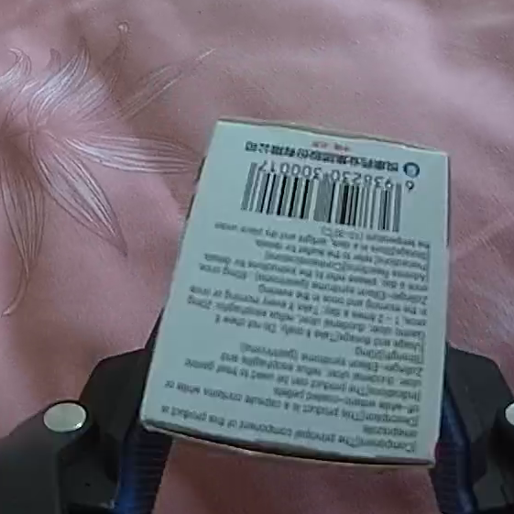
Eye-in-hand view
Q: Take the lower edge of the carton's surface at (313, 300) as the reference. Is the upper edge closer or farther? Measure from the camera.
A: farther
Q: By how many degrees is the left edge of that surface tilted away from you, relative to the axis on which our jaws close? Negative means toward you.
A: 0
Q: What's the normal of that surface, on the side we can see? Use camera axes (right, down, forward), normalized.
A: x=-0.06, y=-0.41, z=-0.91
